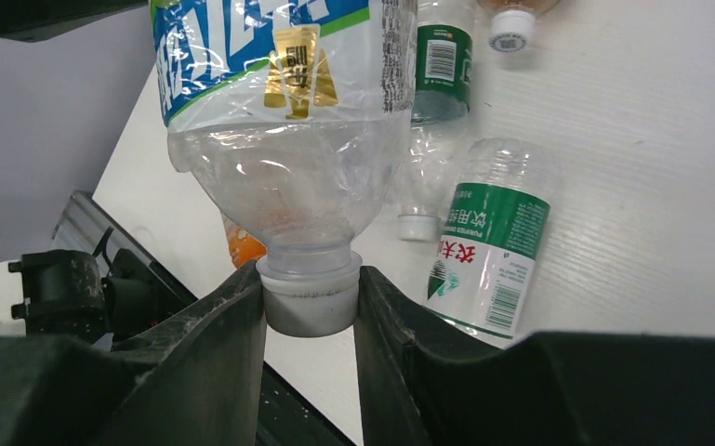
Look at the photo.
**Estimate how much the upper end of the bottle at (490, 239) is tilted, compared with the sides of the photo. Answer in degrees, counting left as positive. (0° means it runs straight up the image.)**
-14

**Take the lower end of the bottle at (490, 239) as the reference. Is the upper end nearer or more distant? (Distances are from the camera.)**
more distant

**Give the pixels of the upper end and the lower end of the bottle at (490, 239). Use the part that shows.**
(515, 139) and (465, 336)

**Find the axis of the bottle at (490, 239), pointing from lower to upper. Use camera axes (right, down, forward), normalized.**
(0.28, -0.95, 0.12)

